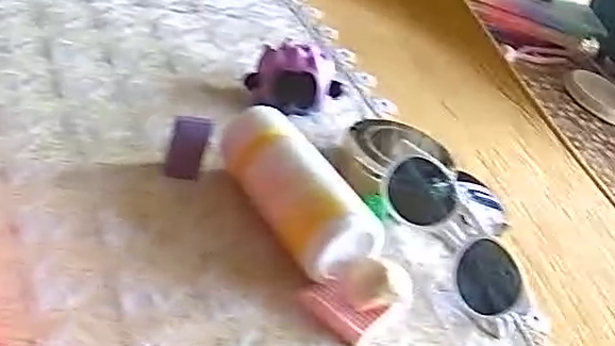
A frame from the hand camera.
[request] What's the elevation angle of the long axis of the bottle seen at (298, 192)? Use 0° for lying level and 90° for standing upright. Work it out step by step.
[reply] Ends: lower (357, 270); upper (236, 115)
Axis, upper to lower (right, down, forward): x=0.52, y=0.62, z=-0.59
Up: x=0.30, y=-0.78, z=-0.55
Result: 0 degrees
